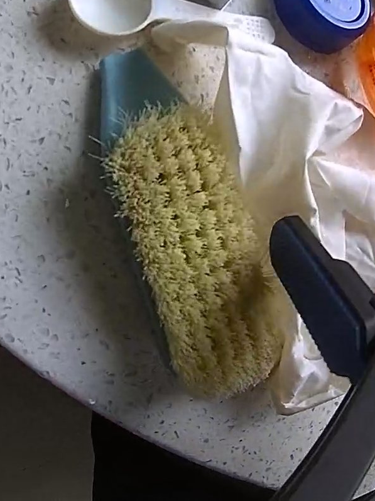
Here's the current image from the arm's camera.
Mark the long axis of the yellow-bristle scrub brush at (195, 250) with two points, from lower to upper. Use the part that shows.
(244, 391) and (142, 108)
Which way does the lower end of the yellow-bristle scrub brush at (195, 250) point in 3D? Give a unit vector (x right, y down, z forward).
x=0.34, y=0.91, z=0.23
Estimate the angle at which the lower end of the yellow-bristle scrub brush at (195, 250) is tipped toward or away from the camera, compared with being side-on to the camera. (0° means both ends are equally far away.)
away from the camera by 16 degrees
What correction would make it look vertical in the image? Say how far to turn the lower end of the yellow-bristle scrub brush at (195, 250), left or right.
turn it left by 20 degrees
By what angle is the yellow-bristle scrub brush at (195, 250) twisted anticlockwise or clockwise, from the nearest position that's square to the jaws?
anticlockwise by 22 degrees
